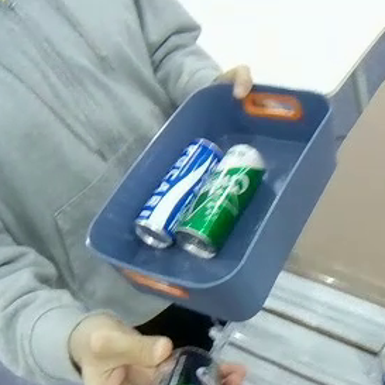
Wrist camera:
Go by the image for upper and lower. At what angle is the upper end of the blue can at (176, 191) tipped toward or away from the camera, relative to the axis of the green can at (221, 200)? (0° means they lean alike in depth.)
3° toward the camera.
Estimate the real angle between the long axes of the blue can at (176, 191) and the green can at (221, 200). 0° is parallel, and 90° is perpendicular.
4°.
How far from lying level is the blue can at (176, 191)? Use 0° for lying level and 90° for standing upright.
4°.
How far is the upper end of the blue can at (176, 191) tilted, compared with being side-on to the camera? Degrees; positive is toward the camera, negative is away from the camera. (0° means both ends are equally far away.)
-19
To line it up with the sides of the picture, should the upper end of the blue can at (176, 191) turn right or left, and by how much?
Turn it 35° left.
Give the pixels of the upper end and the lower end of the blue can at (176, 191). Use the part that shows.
(211, 142) and (142, 241)
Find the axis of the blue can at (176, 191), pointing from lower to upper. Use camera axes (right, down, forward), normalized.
(0.53, -0.78, 0.34)
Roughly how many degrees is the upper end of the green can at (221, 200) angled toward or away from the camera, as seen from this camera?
25° away from the camera.
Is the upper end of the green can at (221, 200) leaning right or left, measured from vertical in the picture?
Right.
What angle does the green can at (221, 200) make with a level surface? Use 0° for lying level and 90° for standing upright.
1°.
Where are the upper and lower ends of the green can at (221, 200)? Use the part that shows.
(257, 150) and (187, 251)
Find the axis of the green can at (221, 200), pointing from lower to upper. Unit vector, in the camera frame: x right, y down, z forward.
(0.53, -0.75, 0.40)
